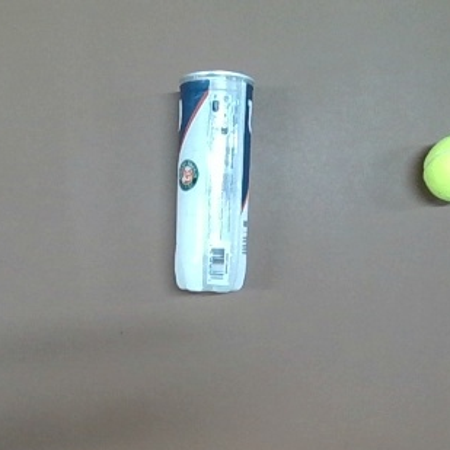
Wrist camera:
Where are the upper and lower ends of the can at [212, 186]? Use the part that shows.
[221, 70] and [204, 292]
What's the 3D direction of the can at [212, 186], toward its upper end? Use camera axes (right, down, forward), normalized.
(0.08, -1.00, 0.02)
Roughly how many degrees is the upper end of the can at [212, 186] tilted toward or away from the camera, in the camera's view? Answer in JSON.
{"direction": "away", "degrees": 5}
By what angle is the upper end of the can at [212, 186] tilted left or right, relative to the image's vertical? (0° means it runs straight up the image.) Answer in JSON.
{"direction": "right", "degrees": 4}
